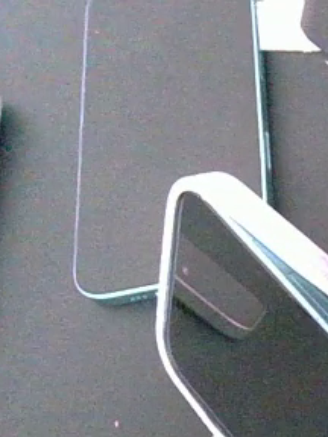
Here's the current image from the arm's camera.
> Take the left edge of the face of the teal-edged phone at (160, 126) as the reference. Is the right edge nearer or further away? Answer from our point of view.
Nearer.
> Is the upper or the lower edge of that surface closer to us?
The lower edge.
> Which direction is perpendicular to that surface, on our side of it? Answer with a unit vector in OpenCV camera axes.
[-0.48, -0.50, -0.73]
